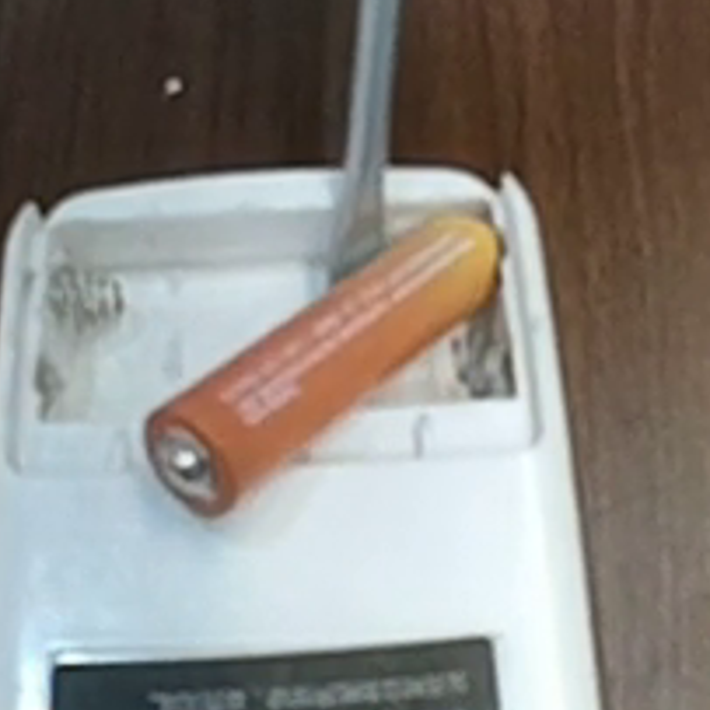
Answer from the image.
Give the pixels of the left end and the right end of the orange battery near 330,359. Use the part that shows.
164,485 and 494,230
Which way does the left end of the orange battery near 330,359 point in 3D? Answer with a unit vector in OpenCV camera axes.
x=-0.66, y=0.52, z=-0.54
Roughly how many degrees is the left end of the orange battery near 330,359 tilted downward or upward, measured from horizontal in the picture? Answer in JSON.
{"direction": "down", "degrees": 38}
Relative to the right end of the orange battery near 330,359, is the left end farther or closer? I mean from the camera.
closer
